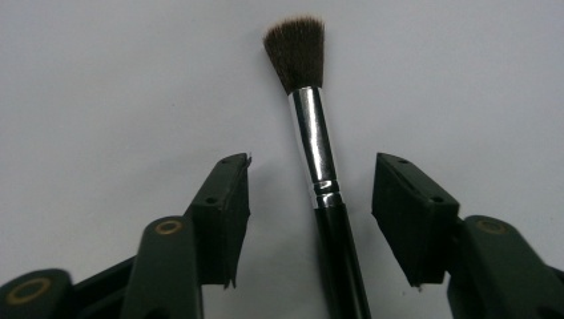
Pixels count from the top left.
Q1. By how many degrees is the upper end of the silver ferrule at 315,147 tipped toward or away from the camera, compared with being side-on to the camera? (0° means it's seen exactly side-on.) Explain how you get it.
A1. Ends: upper 303,88; lower 327,206
Axis, lower to upper (right, down, forward): x=-0.17, y=-0.97, z=0.18
Result: Away from the camera by 12°

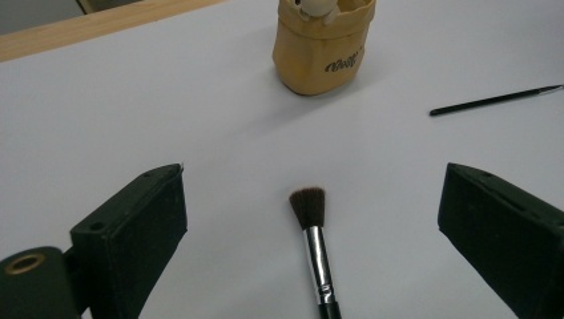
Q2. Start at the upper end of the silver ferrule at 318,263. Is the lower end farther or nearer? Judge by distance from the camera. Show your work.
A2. Ends: lower 326,303; upper 311,226
Axis, upper to lower (right, down, forward): x=0.13, y=0.86, z=-0.50
Result: Nearer

